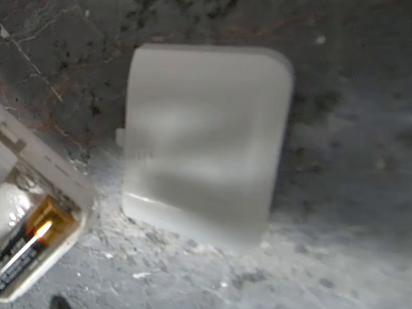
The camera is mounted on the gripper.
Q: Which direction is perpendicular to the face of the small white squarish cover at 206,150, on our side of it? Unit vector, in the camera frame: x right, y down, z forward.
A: x=-0.07, y=0.34, z=-0.94
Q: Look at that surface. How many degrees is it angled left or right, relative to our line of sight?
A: left by 4 degrees
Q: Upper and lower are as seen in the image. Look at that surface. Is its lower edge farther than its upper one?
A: yes
